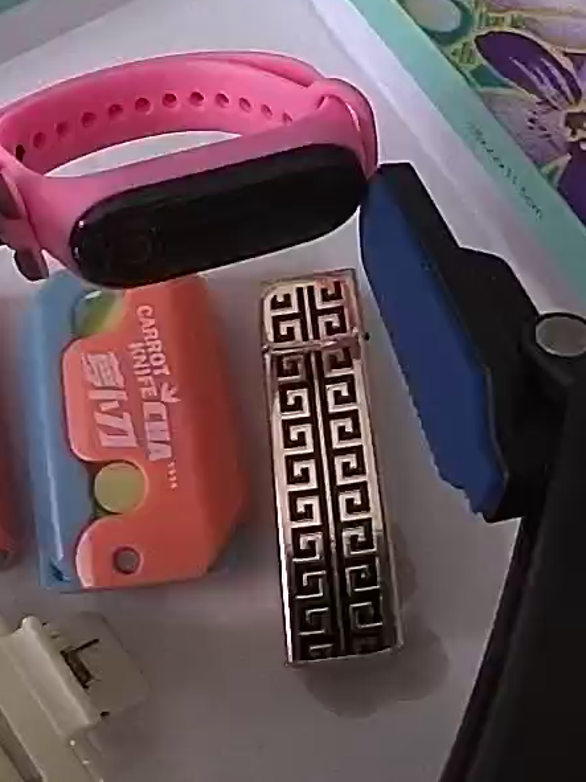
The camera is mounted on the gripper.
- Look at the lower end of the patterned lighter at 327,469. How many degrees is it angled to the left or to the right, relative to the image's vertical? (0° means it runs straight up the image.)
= 5° right
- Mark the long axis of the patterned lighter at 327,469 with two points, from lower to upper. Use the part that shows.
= 341,661 and 308,274
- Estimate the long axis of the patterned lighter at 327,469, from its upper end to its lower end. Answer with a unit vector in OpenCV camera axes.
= [0.09, 0.97, -0.23]
